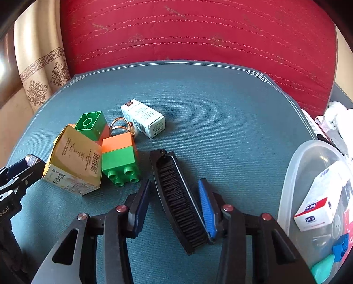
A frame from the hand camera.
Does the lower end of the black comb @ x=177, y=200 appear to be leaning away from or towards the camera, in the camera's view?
towards the camera
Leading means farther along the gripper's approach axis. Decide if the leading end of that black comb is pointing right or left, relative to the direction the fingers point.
left
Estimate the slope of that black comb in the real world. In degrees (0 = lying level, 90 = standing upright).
0°
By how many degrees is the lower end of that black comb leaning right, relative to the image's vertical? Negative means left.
22
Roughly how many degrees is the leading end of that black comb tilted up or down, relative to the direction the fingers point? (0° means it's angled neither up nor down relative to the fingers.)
36° up
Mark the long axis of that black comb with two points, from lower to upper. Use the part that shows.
x=198, y=251 and x=158, y=148
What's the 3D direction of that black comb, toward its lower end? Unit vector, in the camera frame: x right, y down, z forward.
(0.35, 0.70, -0.62)
